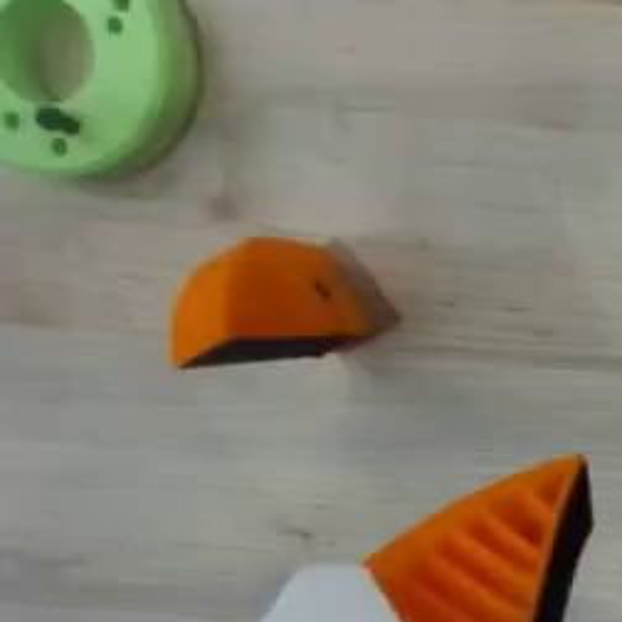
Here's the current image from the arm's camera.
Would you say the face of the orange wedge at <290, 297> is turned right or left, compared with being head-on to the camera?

right

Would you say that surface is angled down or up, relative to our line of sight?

up

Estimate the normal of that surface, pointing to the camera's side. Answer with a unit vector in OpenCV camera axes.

(0.74, -0.49, -0.46)

